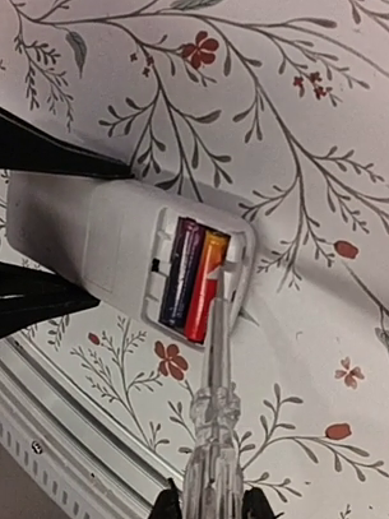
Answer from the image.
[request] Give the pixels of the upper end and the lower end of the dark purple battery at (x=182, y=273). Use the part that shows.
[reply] (x=194, y=219) and (x=170, y=327)
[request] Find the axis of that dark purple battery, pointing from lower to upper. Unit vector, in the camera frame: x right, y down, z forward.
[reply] x=0.21, y=-0.91, z=-0.36
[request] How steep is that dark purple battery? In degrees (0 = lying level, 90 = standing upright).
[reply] 1°
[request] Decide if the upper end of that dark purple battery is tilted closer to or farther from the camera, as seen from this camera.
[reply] closer
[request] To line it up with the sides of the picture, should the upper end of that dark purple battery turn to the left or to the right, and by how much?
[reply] turn it left by 13°
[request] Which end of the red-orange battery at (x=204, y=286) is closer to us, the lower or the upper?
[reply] upper
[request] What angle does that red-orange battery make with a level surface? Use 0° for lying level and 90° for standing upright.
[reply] 0°
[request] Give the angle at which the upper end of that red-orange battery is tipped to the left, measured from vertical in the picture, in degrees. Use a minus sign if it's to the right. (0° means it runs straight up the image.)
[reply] -13
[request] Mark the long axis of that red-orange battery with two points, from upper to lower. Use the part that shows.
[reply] (x=217, y=232) and (x=191, y=341)
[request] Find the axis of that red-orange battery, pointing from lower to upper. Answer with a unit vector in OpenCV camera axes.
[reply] x=0.20, y=-0.92, z=-0.34
